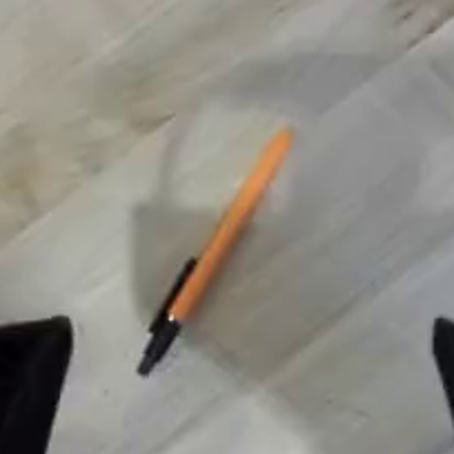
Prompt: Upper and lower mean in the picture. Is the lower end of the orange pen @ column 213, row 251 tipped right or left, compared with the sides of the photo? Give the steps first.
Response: Ends: lower column 136, row 371; upper column 290, row 131
Result: left

